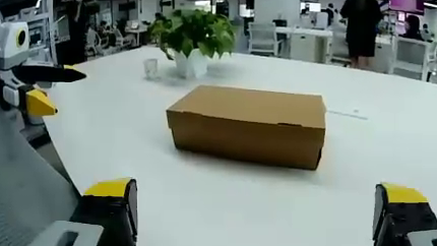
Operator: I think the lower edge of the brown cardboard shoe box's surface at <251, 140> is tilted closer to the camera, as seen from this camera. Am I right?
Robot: no
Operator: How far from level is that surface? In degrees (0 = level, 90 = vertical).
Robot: 88°
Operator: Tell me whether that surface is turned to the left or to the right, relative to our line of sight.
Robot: left
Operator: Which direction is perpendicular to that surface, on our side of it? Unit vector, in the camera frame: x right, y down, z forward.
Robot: (-0.37, 0.49, -0.79)
